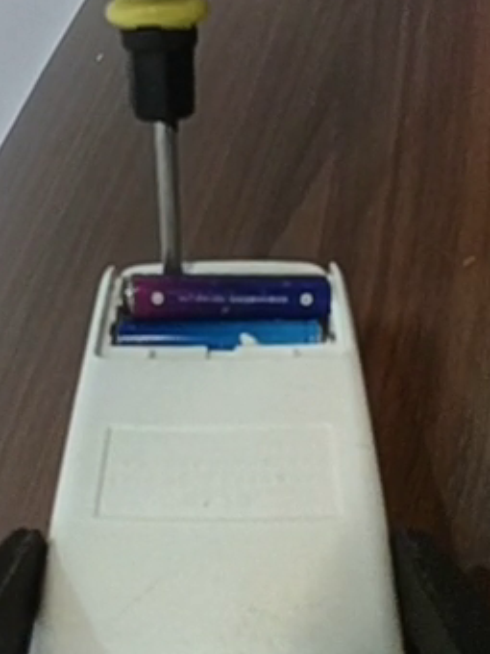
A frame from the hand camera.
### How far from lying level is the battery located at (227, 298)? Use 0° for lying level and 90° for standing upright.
48 degrees

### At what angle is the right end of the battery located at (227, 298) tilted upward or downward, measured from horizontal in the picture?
0 degrees

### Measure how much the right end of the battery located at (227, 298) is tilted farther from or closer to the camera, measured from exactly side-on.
4 degrees farther from the camera

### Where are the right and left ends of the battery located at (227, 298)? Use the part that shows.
(329, 298) and (125, 296)

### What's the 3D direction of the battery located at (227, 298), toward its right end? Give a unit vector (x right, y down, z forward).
[1.00, 0.00, 0.09]

